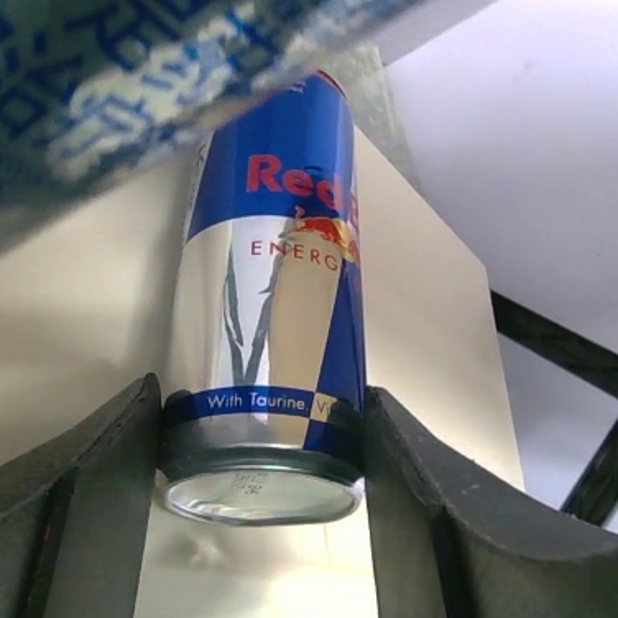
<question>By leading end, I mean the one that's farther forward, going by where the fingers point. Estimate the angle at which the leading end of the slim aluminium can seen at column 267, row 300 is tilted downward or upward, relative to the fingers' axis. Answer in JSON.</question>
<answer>{"direction": "up", "degrees": 9}</answer>
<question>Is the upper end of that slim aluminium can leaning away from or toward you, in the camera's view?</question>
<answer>Away.</answer>
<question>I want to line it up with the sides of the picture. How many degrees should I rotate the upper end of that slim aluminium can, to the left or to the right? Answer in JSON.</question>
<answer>{"turn": "left", "degrees": 3}</answer>
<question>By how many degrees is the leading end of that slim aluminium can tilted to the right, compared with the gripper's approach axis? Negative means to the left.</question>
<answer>1</answer>
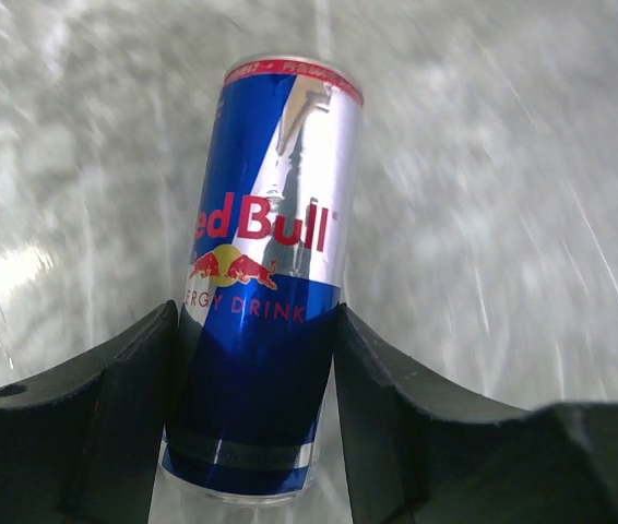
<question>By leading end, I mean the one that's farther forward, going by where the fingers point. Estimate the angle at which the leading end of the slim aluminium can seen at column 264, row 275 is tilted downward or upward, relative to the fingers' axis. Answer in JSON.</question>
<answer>{"direction": "up", "degrees": 31}</answer>
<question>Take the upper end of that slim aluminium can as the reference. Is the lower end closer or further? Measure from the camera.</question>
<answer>Closer.</answer>
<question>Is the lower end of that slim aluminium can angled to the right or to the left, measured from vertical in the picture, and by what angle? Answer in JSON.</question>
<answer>{"direction": "left", "degrees": 7}</answer>
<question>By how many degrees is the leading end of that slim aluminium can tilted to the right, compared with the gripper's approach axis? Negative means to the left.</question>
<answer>8</answer>
